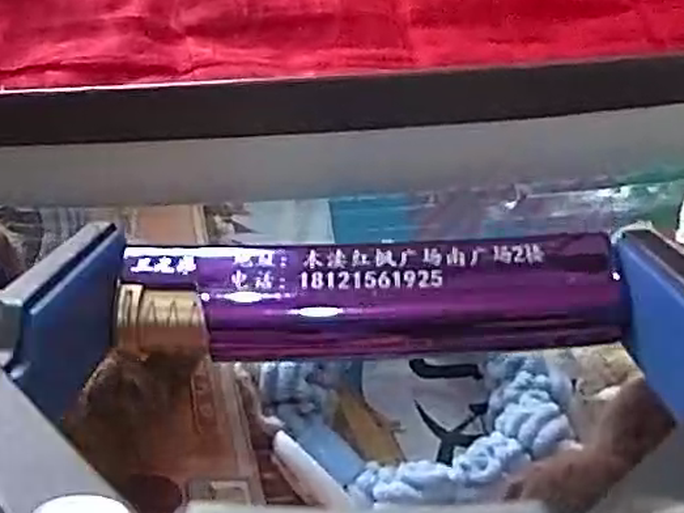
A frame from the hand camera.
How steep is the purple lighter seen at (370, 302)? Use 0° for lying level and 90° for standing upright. 7°
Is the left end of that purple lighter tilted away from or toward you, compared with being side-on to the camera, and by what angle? Away by 3°
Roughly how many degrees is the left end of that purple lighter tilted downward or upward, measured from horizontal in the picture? Down by 1°
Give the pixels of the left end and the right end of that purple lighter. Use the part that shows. (115, 298) and (625, 293)
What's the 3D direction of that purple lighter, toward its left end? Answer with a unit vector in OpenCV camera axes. (-1.00, 0.01, 0.07)
